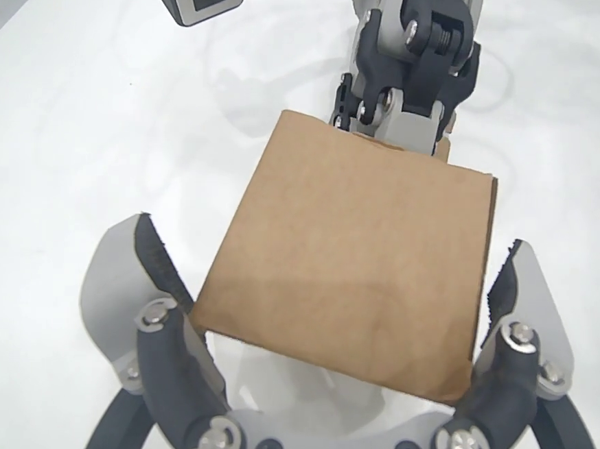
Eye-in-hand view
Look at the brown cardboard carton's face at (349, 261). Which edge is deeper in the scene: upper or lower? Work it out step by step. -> Normal (right, down, forward): [-0.02, -0.42, -0.91]
Result: the upper edge
